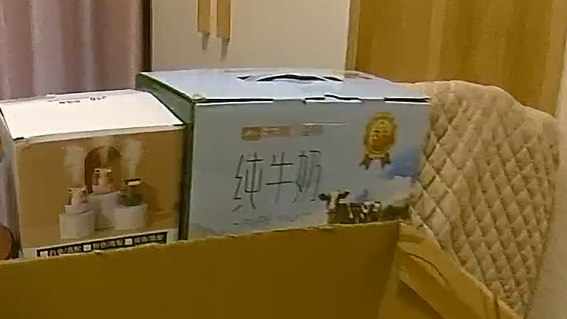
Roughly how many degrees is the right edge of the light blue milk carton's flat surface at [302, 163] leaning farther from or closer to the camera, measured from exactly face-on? 38 degrees farther from the camera
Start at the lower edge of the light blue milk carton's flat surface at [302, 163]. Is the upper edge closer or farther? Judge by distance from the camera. closer
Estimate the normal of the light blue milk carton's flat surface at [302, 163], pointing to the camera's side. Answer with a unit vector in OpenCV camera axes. x=0.56, y=0.31, z=-0.77
